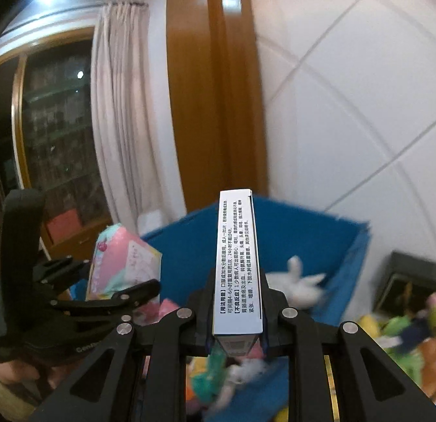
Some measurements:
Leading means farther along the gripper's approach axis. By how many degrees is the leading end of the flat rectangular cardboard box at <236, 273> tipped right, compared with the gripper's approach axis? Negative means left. -1
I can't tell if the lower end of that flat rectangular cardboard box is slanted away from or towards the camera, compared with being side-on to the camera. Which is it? Towards.
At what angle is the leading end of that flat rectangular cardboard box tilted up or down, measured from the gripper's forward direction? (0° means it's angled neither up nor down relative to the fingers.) 34 deg up.
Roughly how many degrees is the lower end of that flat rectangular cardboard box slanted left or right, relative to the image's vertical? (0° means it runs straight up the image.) 0 deg.
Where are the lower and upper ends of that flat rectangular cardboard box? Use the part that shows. <237, 356> and <235, 189>
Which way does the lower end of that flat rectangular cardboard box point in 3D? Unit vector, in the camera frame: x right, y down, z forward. [-0.06, 0.73, -0.69]
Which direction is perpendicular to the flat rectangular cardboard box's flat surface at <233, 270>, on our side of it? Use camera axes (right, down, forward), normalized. [-0.12, -0.69, -0.71]
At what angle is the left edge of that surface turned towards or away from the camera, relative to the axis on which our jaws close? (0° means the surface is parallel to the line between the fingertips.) 3 deg away.
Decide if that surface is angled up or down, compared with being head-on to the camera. Up.
